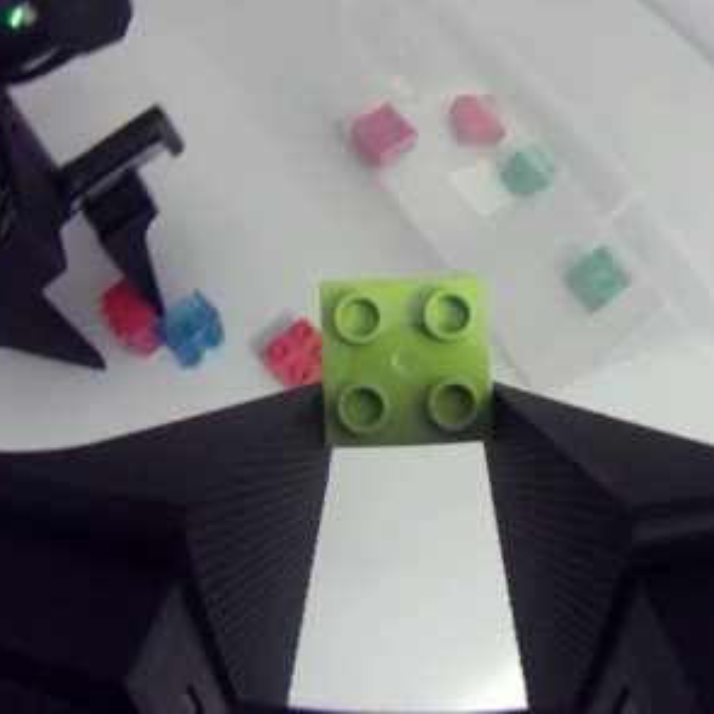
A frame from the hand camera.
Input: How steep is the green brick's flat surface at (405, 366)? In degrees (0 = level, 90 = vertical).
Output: 25°.
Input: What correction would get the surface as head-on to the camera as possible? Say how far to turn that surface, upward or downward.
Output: Turn it up by 3°.
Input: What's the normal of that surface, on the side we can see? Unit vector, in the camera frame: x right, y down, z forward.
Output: [-0.14, 0.04, -0.99]
